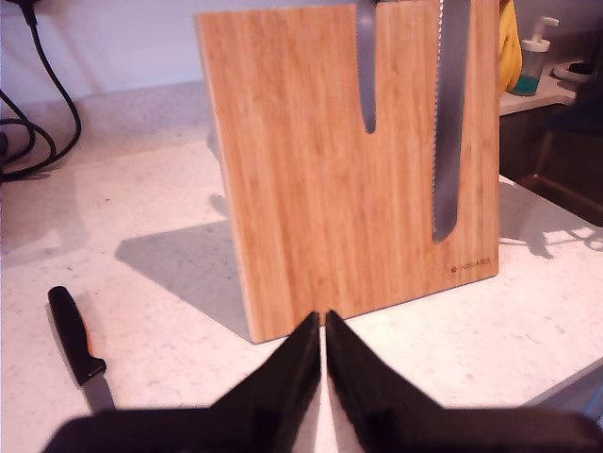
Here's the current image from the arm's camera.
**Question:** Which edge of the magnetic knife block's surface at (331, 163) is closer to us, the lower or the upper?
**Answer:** The upper edge.

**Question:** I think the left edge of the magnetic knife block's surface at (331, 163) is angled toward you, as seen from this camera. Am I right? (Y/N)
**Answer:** Y

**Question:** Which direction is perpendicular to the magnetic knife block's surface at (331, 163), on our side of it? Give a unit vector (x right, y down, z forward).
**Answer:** (0.29, 0.28, -0.92)

